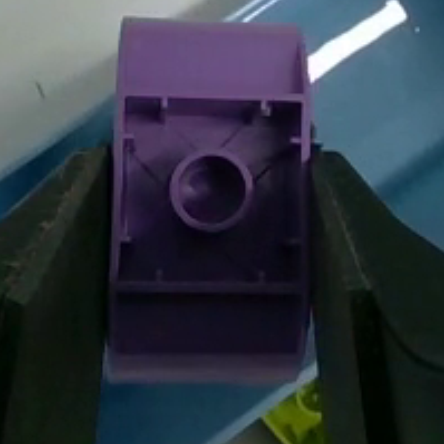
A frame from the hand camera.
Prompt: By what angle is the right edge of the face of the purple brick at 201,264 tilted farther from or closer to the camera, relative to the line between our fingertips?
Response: 5° farther from the camera.

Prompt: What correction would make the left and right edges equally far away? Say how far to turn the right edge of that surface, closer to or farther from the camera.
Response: Turn it 2° closer to the camera.

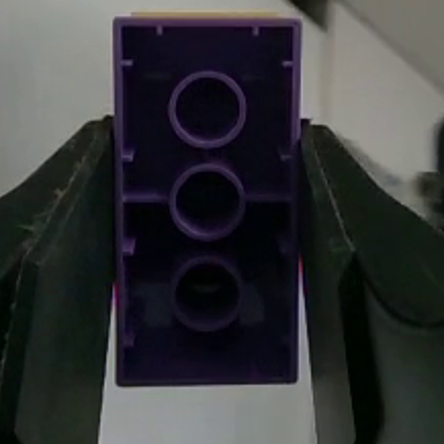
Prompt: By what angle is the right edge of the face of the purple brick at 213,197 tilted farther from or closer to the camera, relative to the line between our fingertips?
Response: 2° farther from the camera.

